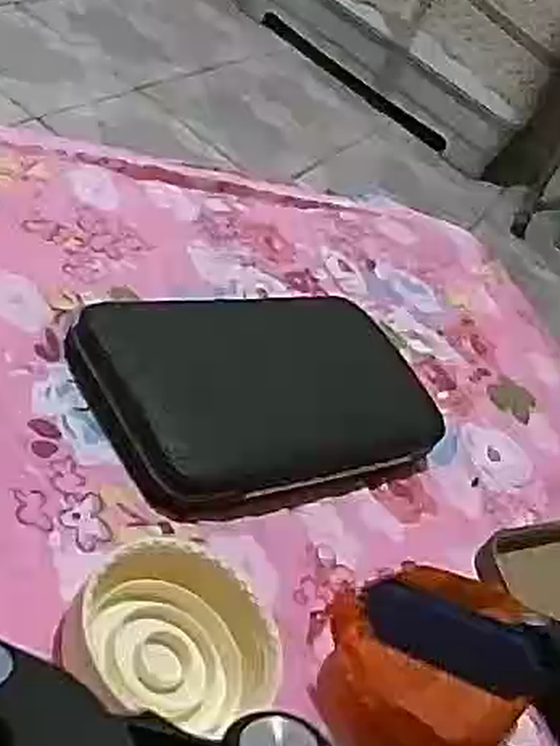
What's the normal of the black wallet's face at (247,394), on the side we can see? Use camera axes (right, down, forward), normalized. x=0.52, y=-0.66, z=-0.54
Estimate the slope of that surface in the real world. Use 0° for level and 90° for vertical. 1°.
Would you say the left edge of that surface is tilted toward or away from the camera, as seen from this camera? Toward.
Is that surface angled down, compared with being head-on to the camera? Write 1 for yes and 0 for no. 0
